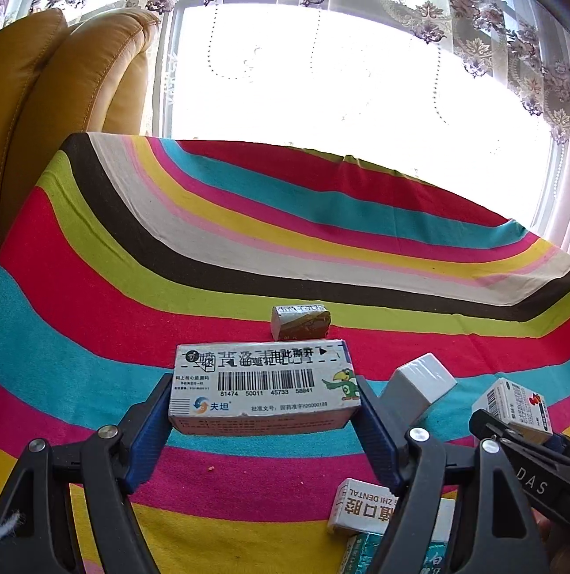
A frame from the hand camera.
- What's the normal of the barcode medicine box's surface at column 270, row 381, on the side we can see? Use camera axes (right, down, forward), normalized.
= x=0.08, y=-0.71, z=-0.69
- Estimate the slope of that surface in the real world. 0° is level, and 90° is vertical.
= 13°
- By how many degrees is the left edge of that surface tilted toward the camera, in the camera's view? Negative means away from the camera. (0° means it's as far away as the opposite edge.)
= 3
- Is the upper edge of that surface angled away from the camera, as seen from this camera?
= Yes
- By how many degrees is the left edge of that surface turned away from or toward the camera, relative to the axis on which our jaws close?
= 0°
